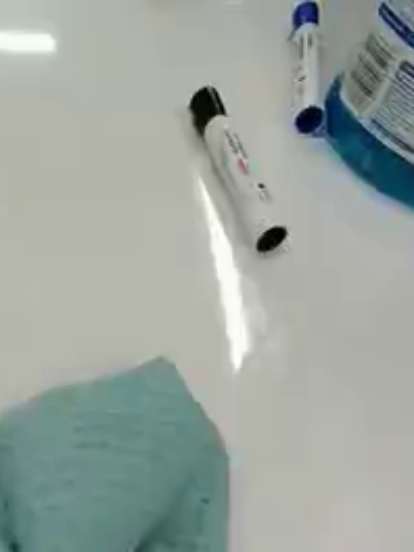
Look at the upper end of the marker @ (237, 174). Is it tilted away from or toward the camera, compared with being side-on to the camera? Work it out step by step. Ends: upper (198, 91); lower (272, 249)
Axis, lower to upper (right, down, forward): x=-0.36, y=-0.75, z=0.56
Result: Away from the camera.
